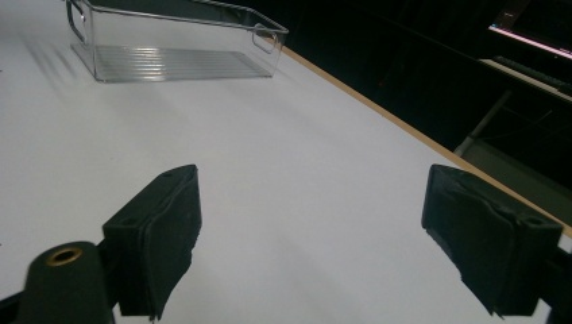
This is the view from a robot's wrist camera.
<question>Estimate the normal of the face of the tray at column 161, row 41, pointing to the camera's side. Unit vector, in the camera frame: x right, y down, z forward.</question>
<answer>[0.57, 0.79, -0.23]</answer>
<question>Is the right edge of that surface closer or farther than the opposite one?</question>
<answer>farther</answer>
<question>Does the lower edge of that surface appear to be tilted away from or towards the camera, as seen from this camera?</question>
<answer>away</answer>
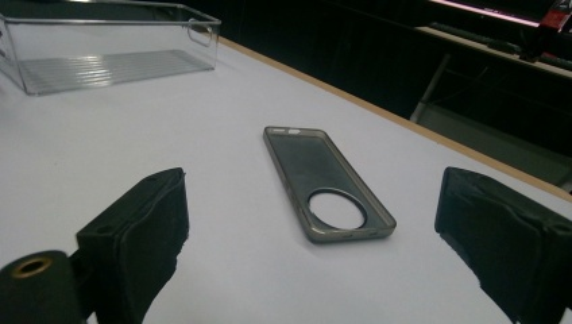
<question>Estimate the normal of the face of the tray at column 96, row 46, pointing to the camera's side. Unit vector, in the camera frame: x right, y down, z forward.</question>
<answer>[0.73, 0.66, -0.18]</answer>
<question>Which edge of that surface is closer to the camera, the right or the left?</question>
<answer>left</answer>
